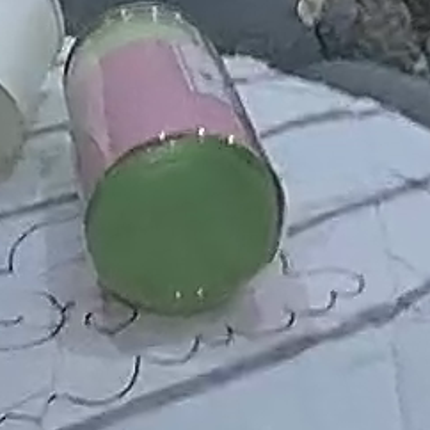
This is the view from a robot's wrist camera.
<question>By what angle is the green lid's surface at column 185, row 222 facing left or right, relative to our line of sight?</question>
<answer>right by 9 degrees</answer>
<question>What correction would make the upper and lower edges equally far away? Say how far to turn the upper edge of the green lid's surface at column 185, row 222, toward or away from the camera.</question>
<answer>turn it away from the camera by 25 degrees</answer>
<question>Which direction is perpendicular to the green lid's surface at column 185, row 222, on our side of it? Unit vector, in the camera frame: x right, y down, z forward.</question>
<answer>[0.16, 0.41, -0.90]</answer>
